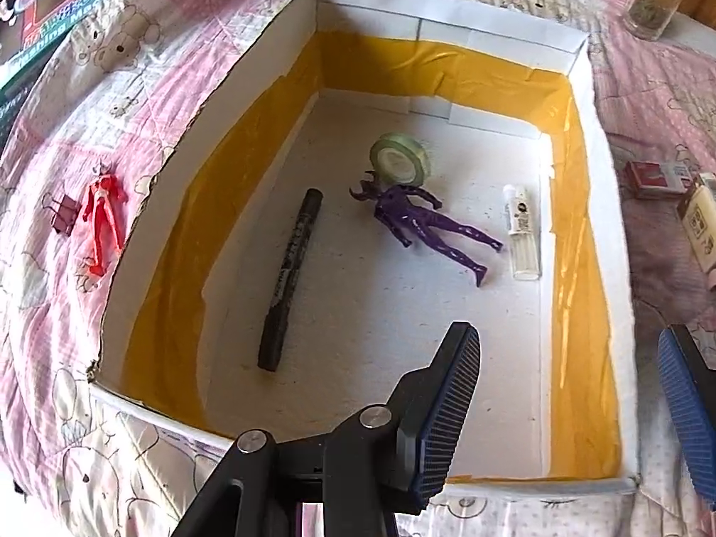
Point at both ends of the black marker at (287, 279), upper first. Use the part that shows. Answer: (316, 189) and (267, 371)
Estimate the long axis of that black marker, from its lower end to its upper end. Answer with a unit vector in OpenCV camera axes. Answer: x=0.21, y=-0.88, z=0.42
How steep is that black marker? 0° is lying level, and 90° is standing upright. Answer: 2 degrees
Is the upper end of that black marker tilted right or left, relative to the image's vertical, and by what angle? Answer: 15 degrees right
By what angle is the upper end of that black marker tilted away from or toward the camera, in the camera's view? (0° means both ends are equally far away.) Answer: 22 degrees away
